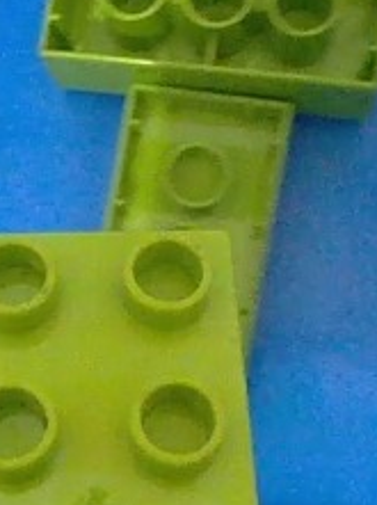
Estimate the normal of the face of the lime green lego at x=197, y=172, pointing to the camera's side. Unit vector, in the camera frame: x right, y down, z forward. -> [-0.09, -0.14, -0.99]
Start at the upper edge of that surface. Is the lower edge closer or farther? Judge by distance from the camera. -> closer
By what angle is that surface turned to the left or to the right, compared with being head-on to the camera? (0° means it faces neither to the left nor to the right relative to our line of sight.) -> to the left by 5 degrees
